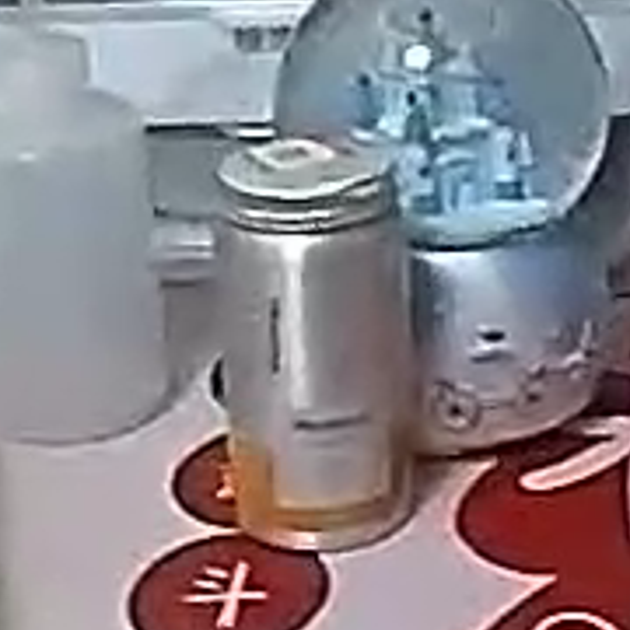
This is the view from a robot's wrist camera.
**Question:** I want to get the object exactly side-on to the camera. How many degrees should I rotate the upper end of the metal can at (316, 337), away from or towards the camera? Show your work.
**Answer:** Ends: upper (299, 132); lower (335, 544)
Axis, lower to upper (right, down, forward): (-0.09, -0.93, -0.35)
Result: Turn it away from the camera by 21°.

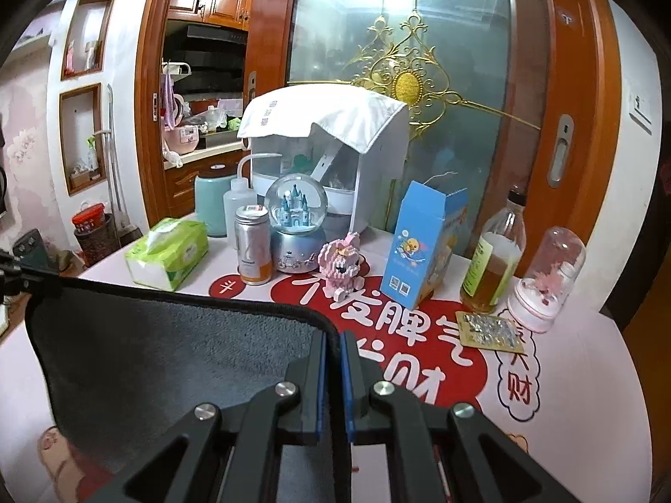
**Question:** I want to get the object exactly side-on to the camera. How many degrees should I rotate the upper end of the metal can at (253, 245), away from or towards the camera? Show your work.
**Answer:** Ends: upper (252, 205); lower (255, 285)
Axis, lower to upper (right, down, forward): (0.11, -0.89, -0.45)
Result: Turn it away from the camera by 27°.

